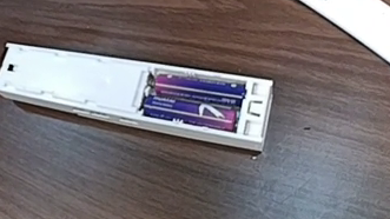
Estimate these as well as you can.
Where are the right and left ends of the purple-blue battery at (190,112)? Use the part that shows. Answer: (236,120) and (143,104)
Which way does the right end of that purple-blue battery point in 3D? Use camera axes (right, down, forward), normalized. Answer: (0.96, 0.17, -0.23)
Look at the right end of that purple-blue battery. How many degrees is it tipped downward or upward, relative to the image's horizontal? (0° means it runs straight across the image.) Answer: Down by 10°
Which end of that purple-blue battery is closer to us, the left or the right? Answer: Right
